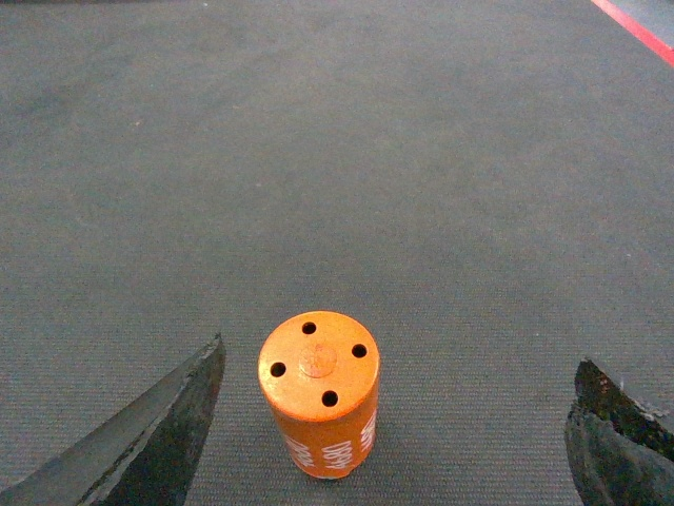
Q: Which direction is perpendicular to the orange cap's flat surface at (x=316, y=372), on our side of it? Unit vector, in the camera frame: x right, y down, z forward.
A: x=0.00, y=-0.70, z=-0.72
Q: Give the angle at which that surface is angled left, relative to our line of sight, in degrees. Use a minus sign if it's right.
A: 2
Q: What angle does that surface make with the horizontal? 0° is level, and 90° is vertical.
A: 2°.
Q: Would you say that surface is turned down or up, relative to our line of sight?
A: Up.
